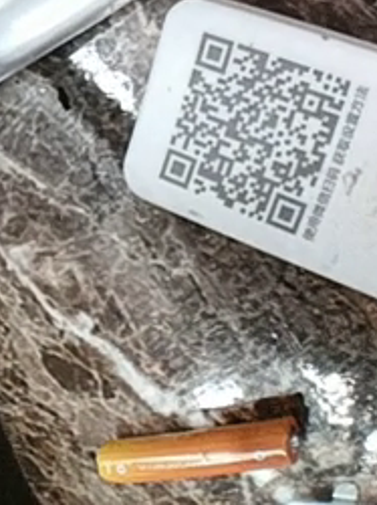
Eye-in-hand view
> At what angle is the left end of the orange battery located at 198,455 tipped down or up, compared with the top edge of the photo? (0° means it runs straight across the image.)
7 degrees down.
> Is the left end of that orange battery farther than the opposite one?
Yes.
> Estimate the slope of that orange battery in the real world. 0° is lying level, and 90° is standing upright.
0 degrees.
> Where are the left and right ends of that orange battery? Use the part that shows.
97,464 and 298,440
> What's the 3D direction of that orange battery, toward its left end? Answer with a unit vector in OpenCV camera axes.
x=-0.90, y=0.23, z=0.37
